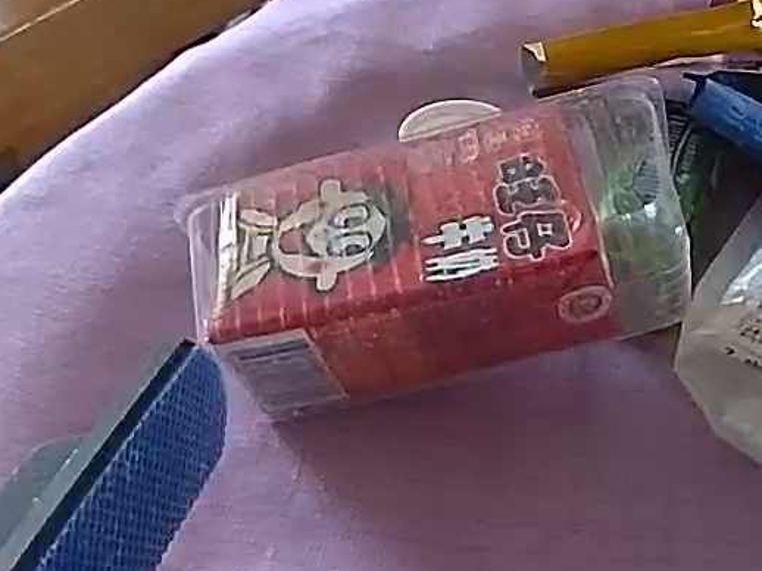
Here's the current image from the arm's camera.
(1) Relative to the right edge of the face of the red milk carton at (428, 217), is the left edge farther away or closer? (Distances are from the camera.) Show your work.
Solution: Normal (right, down, forward): (-0.30, -0.55, -0.78)
Result: Farther away.
